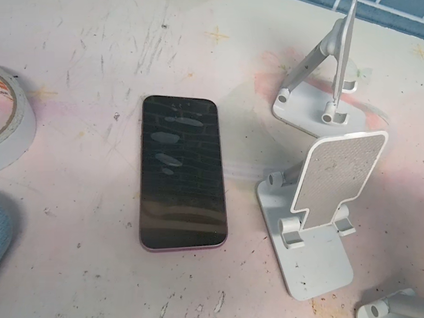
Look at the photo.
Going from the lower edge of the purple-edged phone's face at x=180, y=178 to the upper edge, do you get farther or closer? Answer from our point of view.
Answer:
Farther
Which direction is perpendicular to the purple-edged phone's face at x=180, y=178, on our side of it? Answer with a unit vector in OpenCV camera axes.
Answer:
x=0.11, y=-0.52, z=-0.85
